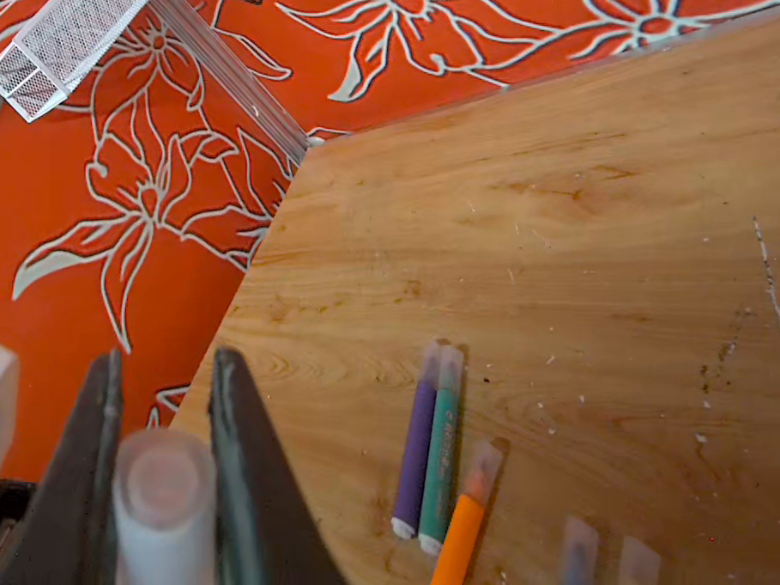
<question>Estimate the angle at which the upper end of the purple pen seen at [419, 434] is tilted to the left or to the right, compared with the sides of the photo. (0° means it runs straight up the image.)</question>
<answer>to the right by 9°</answer>
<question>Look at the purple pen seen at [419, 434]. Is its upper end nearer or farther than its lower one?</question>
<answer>farther</answer>
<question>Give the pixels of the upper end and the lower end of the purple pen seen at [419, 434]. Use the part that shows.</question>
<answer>[434, 341] and [402, 539]</answer>
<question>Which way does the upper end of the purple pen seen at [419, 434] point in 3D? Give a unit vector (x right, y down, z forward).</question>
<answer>(0.24, -0.80, 0.55)</answer>
